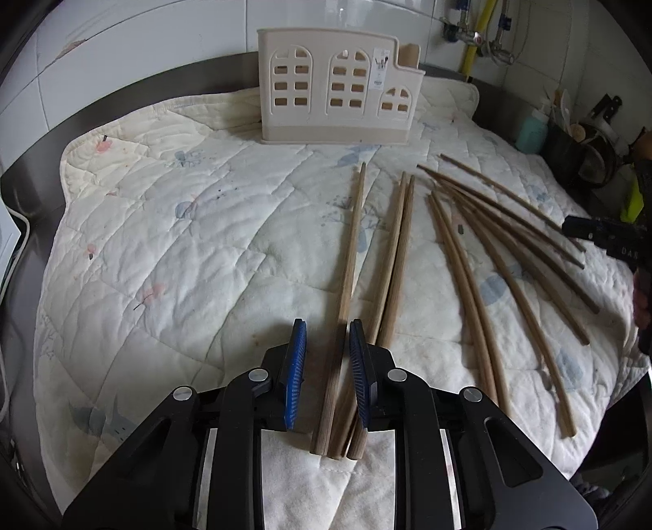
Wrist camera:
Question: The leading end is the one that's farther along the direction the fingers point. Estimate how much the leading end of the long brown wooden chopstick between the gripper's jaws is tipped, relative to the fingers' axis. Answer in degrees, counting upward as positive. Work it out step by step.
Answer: Ends: upper x=363, y=162; lower x=318, y=454
Axis, lower to upper (right, down, forward): [0.17, -0.76, 0.63]
Fingers: [0.00, -0.27, 0.96]
Result: 35

